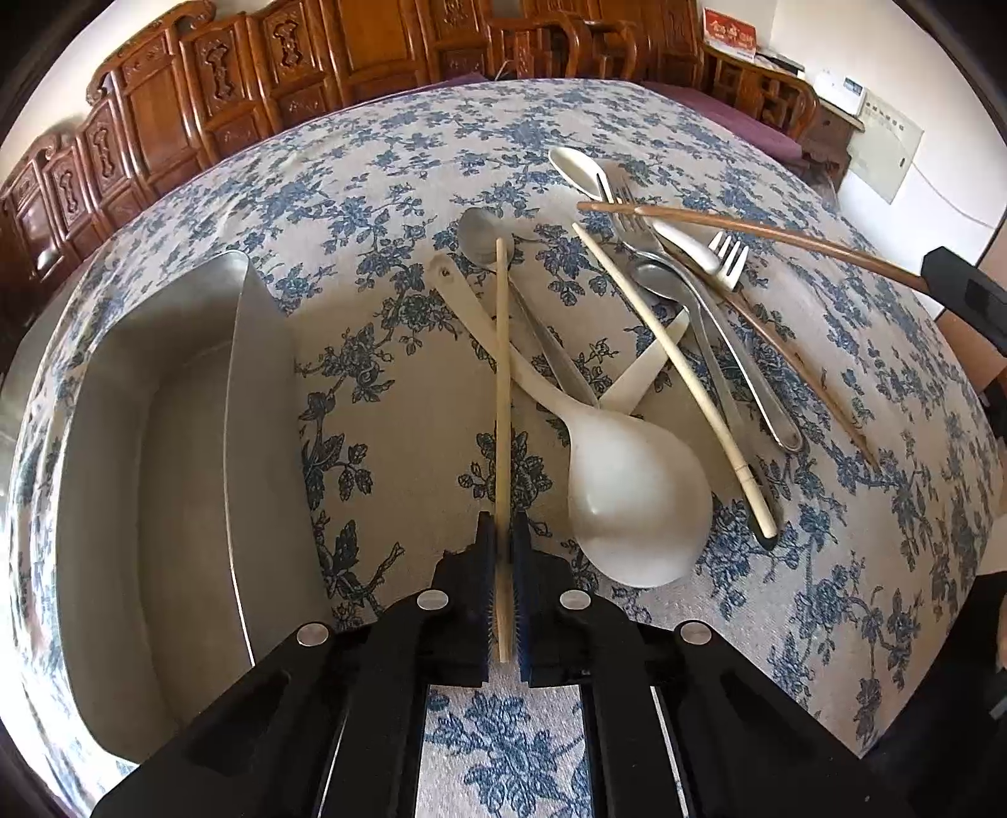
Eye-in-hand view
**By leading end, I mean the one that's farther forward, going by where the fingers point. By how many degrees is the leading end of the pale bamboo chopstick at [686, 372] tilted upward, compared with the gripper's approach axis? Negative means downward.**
43

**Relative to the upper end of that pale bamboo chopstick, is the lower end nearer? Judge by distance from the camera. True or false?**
true

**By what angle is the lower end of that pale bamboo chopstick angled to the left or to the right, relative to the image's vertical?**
right by 32°

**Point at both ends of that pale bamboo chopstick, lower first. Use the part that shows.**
[773, 537] and [574, 223]

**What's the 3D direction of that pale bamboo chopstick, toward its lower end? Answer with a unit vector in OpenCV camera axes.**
x=0.27, y=0.80, z=-0.54

